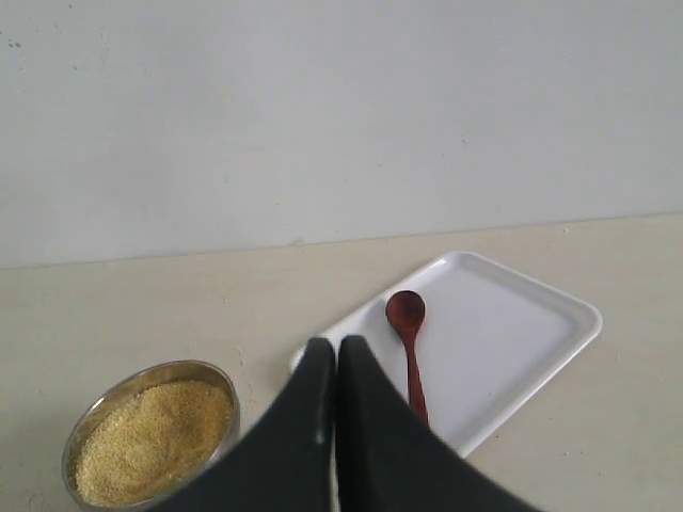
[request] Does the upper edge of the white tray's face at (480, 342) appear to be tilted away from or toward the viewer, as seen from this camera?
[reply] away
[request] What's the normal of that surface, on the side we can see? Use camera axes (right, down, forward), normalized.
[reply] [-0.19, -0.81, -0.55]
